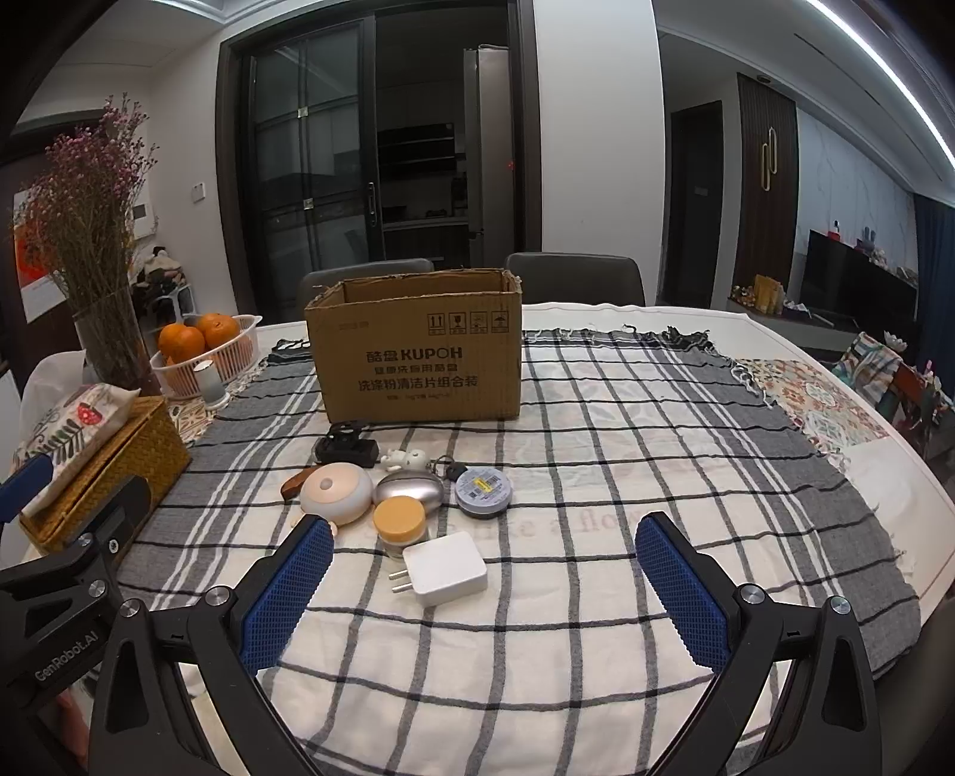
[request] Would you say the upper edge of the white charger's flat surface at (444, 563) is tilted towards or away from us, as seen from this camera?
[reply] away
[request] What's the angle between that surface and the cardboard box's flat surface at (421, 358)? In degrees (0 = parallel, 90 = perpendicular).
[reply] 89 degrees
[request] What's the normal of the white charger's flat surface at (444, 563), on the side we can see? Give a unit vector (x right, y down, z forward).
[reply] x=-0.03, y=-0.86, z=-0.50
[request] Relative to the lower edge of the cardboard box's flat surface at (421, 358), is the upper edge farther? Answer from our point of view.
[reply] no
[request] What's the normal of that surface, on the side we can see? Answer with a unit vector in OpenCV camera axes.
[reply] x=0.01, y=0.48, z=-0.88
